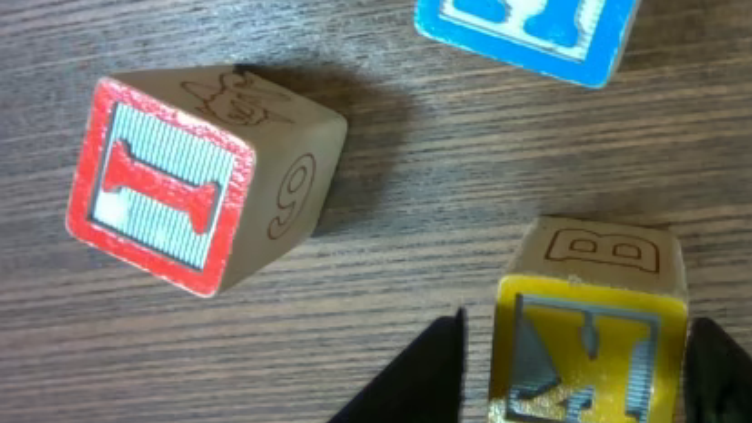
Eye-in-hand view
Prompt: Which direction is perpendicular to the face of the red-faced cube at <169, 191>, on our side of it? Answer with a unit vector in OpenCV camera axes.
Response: x=-0.42, y=0.30, z=-0.86

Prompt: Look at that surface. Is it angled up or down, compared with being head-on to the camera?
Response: down

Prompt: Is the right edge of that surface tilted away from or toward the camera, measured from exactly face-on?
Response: toward

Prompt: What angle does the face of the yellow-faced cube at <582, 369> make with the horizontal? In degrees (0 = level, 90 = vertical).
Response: 1 deg

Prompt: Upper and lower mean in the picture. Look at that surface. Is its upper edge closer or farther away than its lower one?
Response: closer

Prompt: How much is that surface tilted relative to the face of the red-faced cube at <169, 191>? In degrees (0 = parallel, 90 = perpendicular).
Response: 2 deg

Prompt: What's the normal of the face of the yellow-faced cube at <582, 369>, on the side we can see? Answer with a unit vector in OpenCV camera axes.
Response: x=-0.41, y=0.27, z=-0.87

